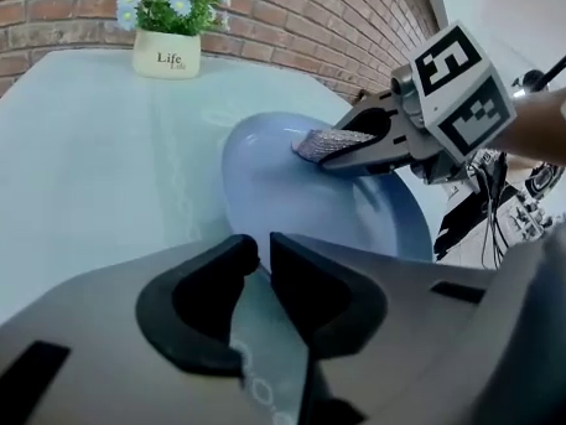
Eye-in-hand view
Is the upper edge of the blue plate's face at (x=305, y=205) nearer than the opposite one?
nope

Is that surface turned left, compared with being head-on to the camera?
nope

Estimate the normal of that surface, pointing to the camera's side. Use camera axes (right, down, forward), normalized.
(0.43, -0.48, -0.76)

